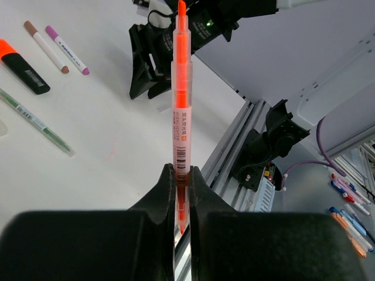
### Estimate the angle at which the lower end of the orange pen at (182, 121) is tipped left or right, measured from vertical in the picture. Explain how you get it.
Ends: lower (181, 233); upper (183, 0)
Result: 0°.

